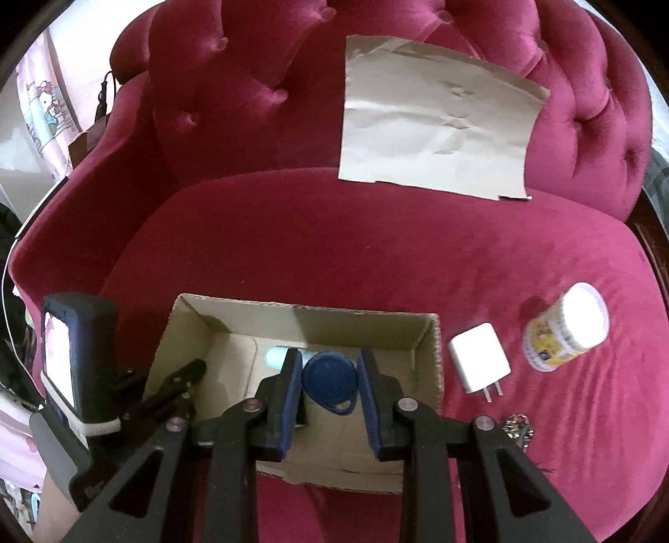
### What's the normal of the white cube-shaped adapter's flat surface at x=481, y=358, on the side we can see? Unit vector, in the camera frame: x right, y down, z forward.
[-0.16, -0.50, -0.85]

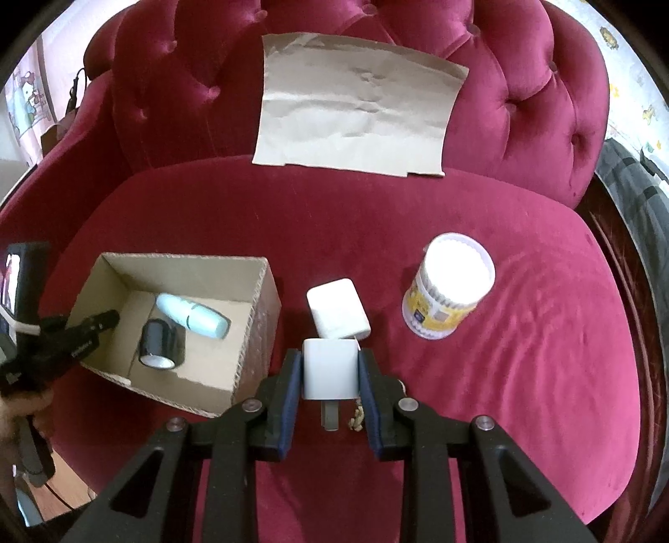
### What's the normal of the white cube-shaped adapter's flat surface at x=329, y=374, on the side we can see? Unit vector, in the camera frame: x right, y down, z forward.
[0.05, -0.31, -0.95]

